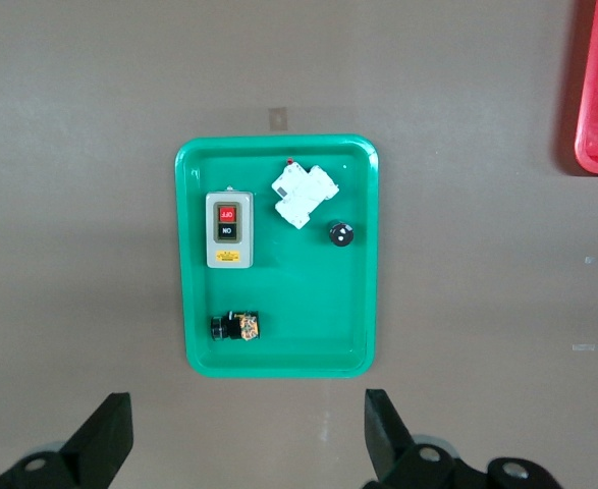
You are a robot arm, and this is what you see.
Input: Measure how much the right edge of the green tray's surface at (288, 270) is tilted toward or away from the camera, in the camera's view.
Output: 1° toward the camera.
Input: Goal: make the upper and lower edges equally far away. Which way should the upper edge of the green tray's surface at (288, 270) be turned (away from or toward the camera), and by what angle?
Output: Turn it 13° away from the camera.
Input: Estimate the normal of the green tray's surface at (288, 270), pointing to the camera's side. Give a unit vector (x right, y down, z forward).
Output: [0.01, 0.17, -0.99]
